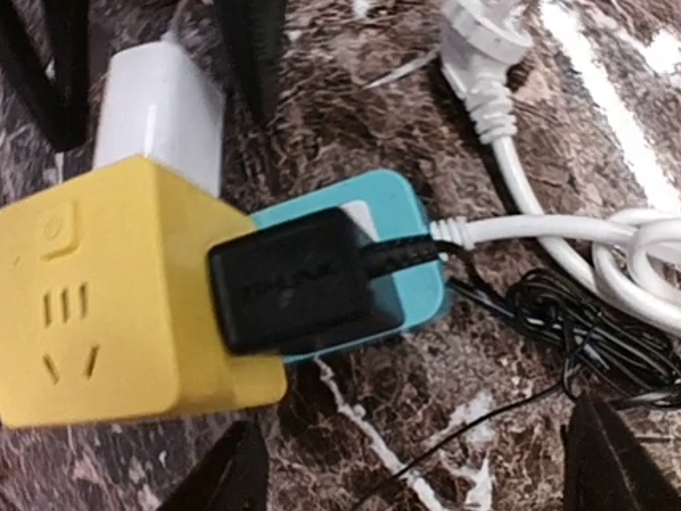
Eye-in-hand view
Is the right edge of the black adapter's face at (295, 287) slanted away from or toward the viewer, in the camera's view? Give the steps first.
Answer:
Normal (right, down, forward): (-0.24, -0.16, -0.96)
Result: Toward.
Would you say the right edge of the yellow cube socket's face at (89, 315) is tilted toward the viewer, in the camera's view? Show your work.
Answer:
Normal (right, down, forward): (-0.29, -0.18, -0.94)
Result: Yes.
